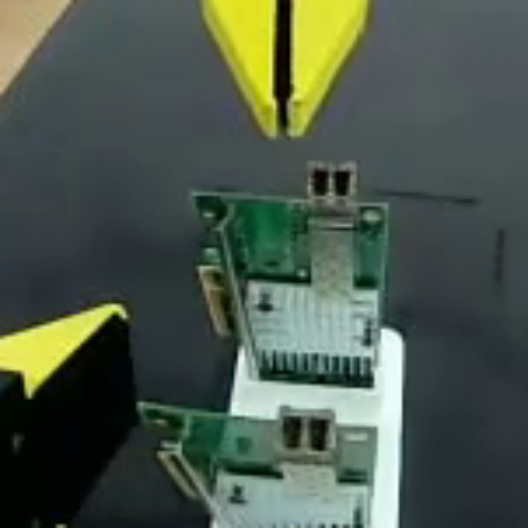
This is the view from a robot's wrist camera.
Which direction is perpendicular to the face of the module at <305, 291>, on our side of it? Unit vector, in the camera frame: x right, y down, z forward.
x=-0.14, y=0.81, z=-0.56
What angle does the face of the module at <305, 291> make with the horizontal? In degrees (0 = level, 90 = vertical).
89°
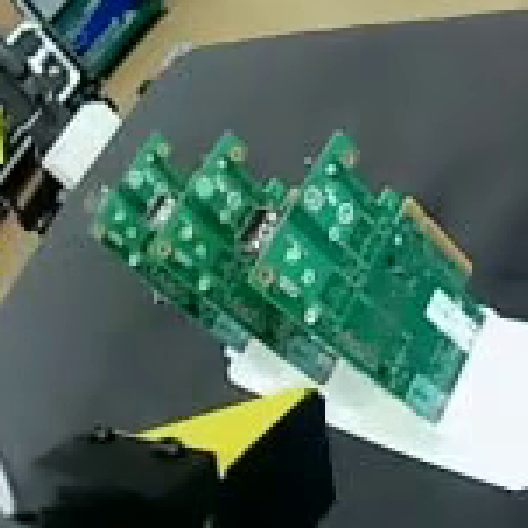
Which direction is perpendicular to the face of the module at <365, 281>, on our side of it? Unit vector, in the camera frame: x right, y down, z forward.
x=0.56, y=0.14, z=-0.82
